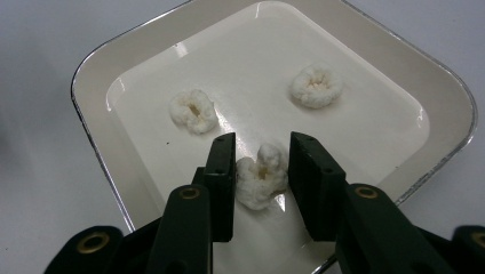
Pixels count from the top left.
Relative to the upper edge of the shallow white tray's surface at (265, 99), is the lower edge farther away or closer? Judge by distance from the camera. closer
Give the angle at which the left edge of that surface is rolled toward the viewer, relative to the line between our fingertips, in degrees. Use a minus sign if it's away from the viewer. -5
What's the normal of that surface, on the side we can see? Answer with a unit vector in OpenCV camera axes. [-0.08, -0.46, -0.88]
